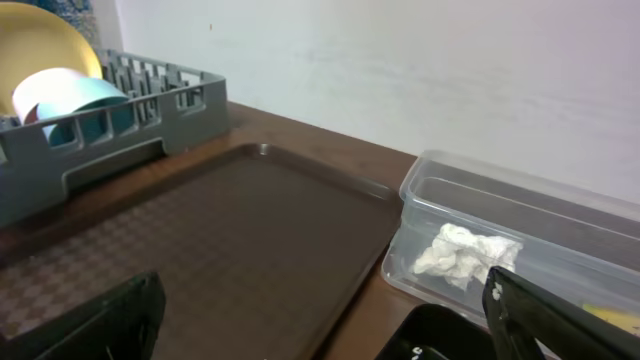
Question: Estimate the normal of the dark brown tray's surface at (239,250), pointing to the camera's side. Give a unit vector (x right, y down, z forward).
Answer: [0.09, -0.86, -0.50]

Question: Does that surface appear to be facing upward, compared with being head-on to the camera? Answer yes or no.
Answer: Yes

